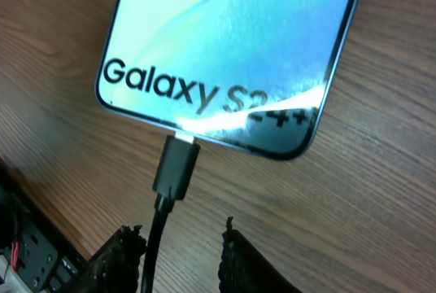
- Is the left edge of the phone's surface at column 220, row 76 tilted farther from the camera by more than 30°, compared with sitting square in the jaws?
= No.
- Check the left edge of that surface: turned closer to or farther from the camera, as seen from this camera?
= Farther.
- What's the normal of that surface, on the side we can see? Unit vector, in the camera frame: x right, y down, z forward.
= [-0.15, 0.00, -0.99]
